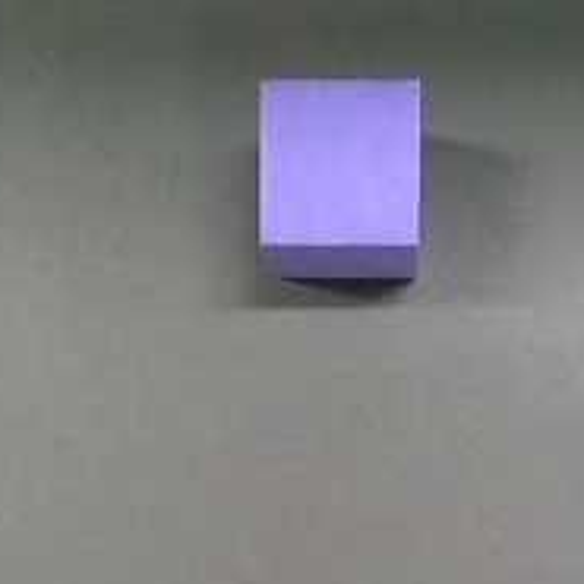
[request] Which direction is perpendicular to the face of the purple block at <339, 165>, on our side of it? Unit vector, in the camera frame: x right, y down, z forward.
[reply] [-0.13, -0.15, -0.98]
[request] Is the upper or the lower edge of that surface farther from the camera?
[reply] the upper edge
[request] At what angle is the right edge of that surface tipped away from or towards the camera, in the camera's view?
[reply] 5 degrees towards the camera
